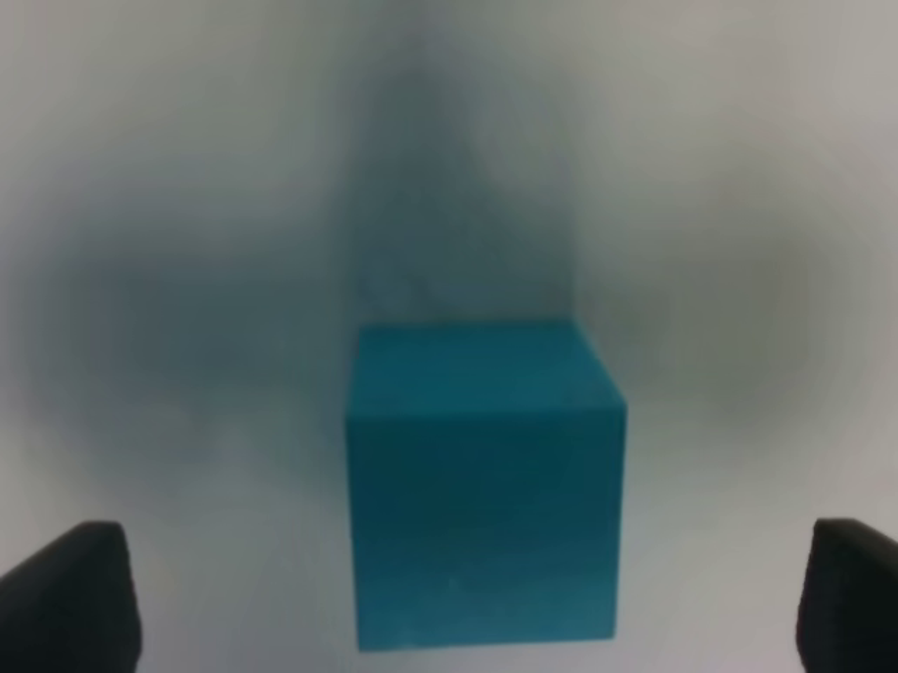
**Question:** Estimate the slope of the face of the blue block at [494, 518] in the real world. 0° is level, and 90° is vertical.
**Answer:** 2 degrees

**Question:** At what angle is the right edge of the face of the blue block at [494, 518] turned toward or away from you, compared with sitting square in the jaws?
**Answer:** 2 degrees away from me

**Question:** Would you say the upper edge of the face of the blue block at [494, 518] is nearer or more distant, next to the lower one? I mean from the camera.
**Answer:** nearer

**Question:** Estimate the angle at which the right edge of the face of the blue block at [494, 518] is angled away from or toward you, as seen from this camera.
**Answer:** 5 degrees away from me

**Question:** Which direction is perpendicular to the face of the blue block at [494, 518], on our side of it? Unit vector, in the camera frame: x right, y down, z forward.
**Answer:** x=0.03, y=0.30, z=-0.95

